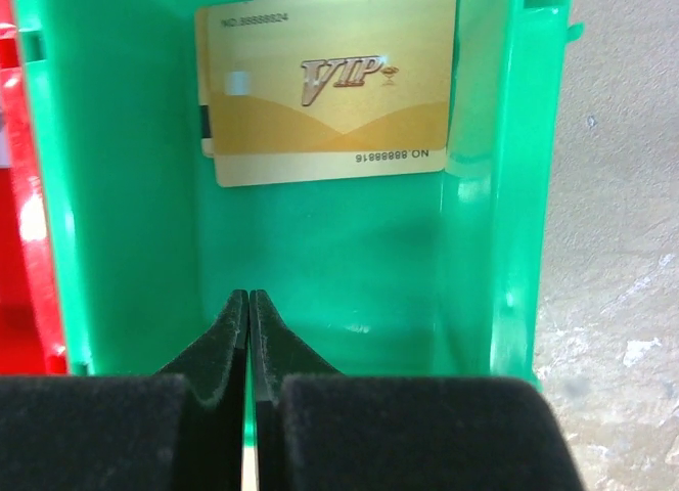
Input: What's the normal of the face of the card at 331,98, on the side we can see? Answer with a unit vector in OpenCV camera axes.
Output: x=-0.11, y=0.27, z=-0.96
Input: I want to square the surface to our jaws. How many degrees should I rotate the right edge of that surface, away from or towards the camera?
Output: Turn it 16° away from the camera.
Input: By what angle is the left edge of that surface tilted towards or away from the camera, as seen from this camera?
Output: 7° away from the camera.
